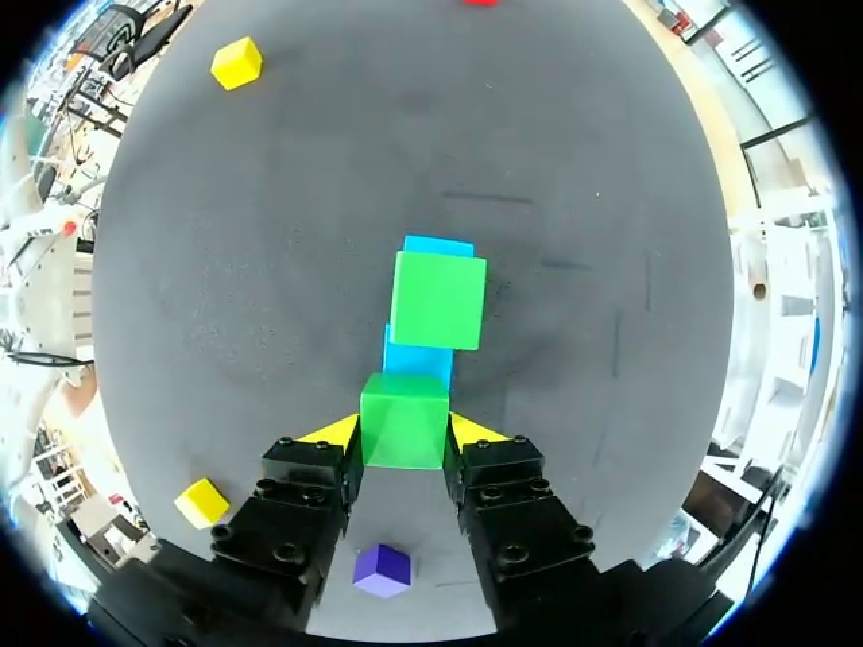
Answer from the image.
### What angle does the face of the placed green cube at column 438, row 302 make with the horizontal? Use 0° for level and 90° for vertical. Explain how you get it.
Normal (right, down, forward): x=0.07, y=0.11, z=-0.99
Up: x=0.07, y=0.09, z=-0.99
Result: 1°

